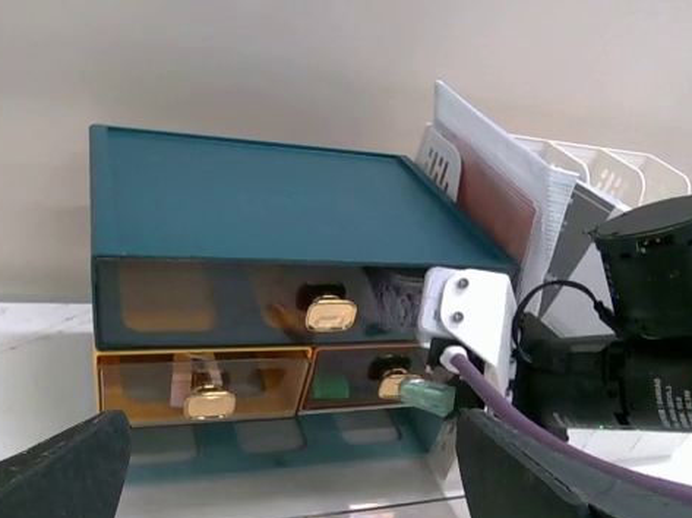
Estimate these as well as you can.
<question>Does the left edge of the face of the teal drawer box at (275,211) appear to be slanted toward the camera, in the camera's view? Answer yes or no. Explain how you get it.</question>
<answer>Normal (right, down, forward): (0.23, -0.85, -0.47)
Result: yes</answer>
